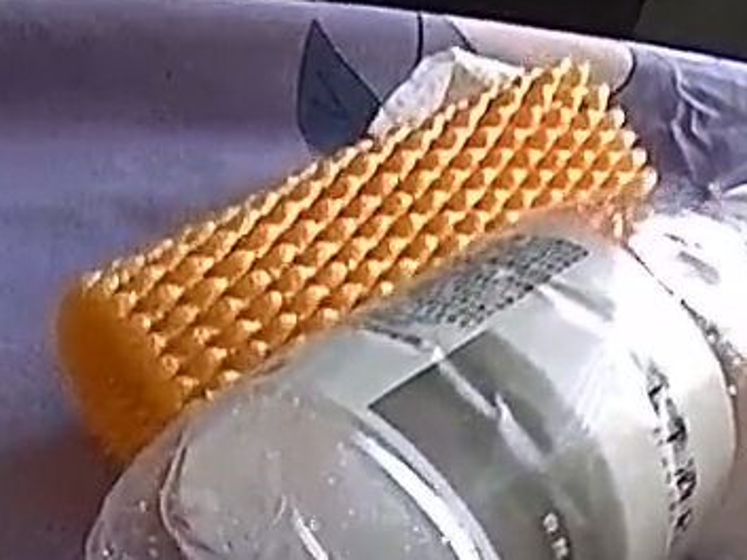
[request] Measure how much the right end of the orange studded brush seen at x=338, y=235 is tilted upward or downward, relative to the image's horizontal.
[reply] 28 deg up.
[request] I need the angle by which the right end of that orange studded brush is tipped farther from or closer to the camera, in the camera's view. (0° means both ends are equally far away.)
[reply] 40 deg farther.
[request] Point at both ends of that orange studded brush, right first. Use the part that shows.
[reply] x=615, y=95 and x=66, y=386
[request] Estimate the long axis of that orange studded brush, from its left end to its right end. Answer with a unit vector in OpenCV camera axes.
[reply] [0.68, -0.39, 0.62]
